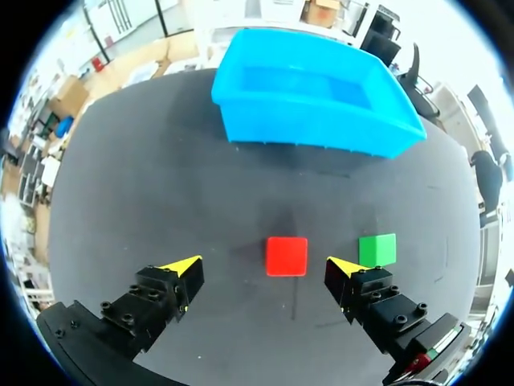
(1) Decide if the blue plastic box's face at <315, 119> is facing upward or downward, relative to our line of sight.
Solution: down
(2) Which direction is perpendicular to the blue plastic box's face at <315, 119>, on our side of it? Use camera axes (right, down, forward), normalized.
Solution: (-0.03, 0.98, -0.22)
